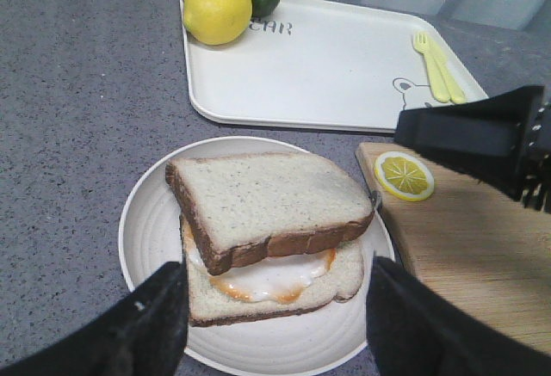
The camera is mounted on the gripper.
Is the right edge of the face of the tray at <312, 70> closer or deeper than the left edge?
Deeper.
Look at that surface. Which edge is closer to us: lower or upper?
Lower.
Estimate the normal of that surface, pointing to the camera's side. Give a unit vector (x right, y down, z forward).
[0.24, -0.64, -0.73]
